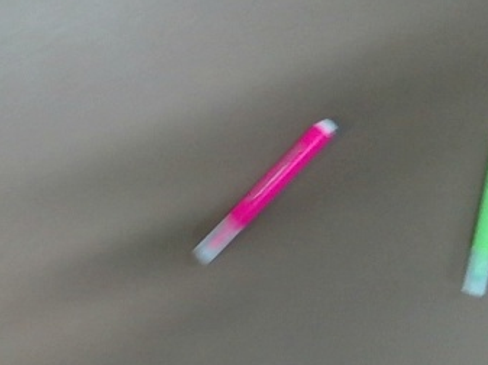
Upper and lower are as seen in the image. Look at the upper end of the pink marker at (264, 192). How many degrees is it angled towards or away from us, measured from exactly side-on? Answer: towards us by 4 degrees
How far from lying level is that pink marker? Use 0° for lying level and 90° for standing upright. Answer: 3 degrees
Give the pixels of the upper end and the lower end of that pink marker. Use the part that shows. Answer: (332, 120) and (198, 260)
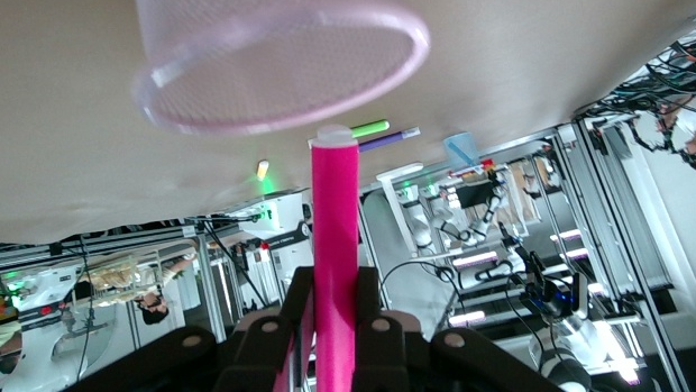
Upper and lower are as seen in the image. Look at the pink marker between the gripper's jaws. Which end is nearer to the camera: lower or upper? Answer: the upper end
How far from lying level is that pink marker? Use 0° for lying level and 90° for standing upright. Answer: 64 degrees
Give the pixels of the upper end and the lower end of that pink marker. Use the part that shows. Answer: (335, 125) and (335, 391)
